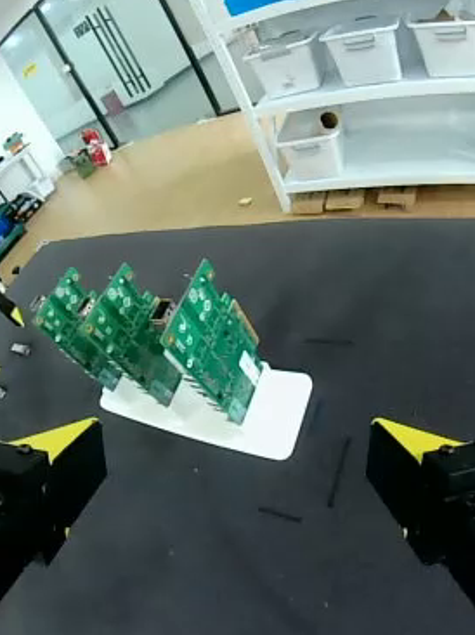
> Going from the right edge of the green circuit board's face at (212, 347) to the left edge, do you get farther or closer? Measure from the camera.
Closer.
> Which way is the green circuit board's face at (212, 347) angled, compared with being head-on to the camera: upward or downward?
Down.
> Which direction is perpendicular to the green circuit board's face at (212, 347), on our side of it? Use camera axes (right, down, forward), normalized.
(0.84, 0.09, -0.53)
